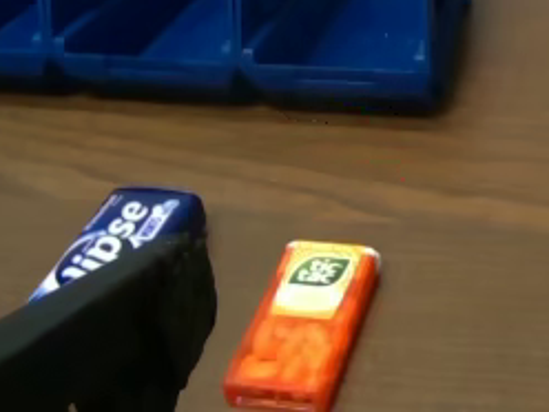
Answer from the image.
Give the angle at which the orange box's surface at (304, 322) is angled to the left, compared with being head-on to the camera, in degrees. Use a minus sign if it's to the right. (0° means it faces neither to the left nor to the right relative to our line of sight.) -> 14
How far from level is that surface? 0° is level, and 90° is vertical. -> 3 deg.
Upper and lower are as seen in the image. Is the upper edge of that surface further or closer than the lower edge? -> Further.
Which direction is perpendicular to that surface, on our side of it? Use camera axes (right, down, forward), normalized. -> (-0.22, -0.68, -0.70)
